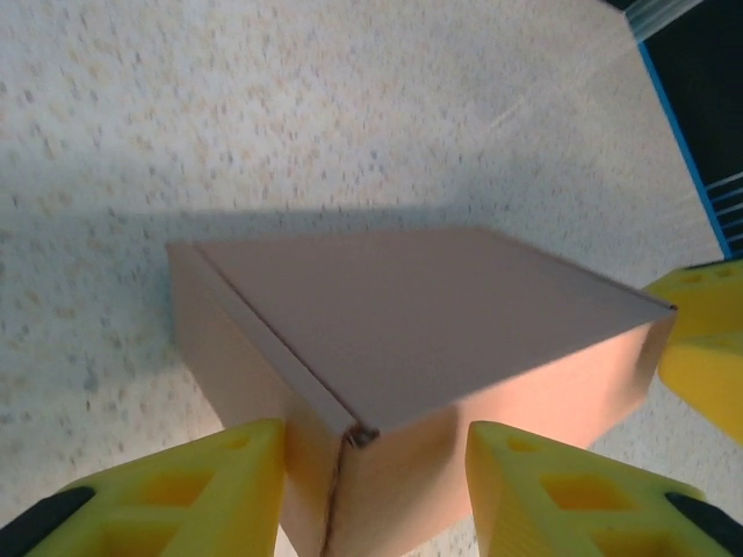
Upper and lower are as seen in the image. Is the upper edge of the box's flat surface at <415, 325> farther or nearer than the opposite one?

Farther

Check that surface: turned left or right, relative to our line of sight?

Right

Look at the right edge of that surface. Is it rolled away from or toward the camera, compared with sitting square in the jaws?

Away from the camera

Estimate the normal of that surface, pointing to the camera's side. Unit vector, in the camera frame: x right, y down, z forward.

[0.16, -0.91, -0.39]

